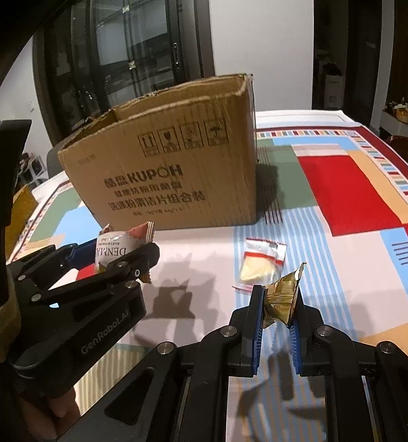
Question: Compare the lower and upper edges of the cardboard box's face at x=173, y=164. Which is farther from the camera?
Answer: The lower edge.

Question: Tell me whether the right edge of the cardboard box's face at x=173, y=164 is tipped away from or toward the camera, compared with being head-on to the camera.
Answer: Toward the camera.

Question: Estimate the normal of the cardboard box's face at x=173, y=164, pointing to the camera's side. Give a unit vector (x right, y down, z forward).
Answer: (-0.17, 0.75, -0.64)

